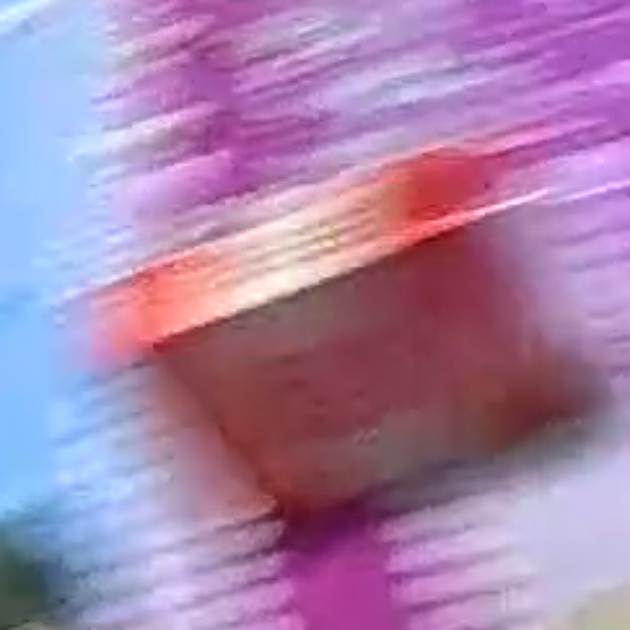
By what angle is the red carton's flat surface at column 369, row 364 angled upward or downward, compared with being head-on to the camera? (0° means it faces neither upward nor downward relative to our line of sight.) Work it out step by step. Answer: Normal (right, down, forward): (-0.01, 0.63, -0.78)
Result: downward by 41 deg
